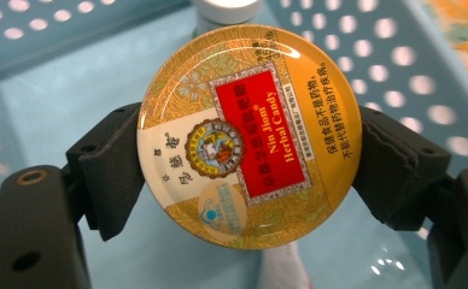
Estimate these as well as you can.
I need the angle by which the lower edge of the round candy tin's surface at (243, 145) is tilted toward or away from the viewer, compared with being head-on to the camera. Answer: 1 deg away
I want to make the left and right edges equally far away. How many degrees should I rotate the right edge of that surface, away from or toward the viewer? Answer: turn it 4 deg toward the viewer
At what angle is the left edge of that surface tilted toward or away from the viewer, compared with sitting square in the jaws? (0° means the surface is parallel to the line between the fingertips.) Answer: 1 deg toward
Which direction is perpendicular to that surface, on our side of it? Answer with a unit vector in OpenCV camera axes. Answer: (0.04, 0.02, -1.00)
